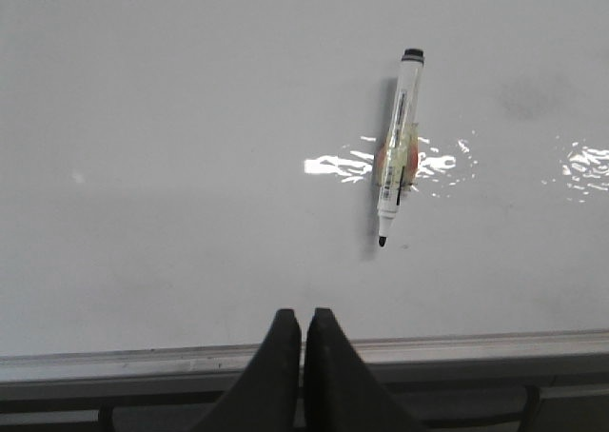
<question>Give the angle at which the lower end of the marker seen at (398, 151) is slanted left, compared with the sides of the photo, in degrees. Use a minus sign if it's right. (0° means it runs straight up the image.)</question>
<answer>9</answer>
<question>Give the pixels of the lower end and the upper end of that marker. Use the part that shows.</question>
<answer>(384, 246) and (414, 49)</answer>
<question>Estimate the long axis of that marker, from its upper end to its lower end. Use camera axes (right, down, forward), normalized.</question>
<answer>x=-0.13, y=0.98, z=0.12</answer>
